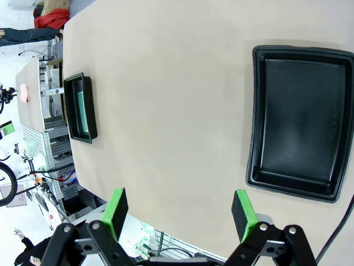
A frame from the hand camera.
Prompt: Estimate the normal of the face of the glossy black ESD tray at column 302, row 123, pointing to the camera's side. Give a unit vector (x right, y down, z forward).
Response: (-0.57, 0.20, -0.80)

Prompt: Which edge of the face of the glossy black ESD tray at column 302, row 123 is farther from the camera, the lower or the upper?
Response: the lower edge

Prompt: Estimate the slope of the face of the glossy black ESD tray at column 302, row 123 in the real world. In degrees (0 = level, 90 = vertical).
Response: 0°

